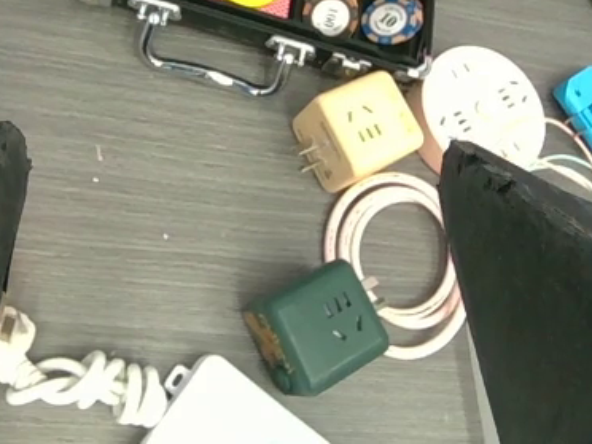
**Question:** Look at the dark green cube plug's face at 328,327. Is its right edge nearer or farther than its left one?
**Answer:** farther

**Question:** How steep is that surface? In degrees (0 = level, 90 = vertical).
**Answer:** 2 degrees

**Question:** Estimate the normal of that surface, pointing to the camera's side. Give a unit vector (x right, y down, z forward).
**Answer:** [0.30, -0.19, -0.94]

